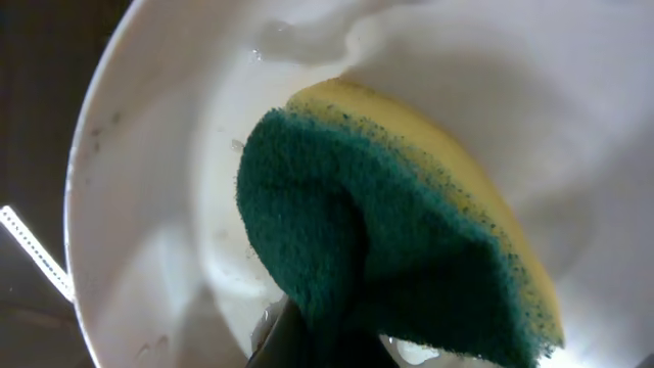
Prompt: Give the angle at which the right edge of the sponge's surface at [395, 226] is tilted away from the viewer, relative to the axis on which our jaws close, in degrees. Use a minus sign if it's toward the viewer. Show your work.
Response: Normal (right, down, forward): [-0.04, 0.19, -0.98]
Line between the fingertips: [1.00, 0.01, 0.00]
Result: -2

